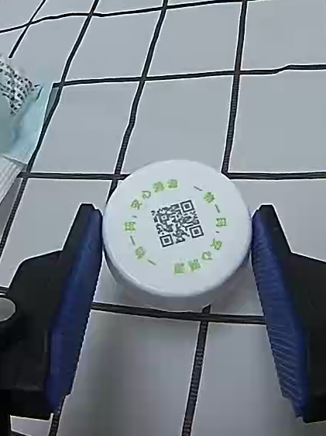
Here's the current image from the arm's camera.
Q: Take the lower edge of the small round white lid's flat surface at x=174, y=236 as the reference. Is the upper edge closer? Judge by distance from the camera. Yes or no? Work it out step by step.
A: Normal (right, down, forward): (0.00, -0.36, -0.93)
Result: no
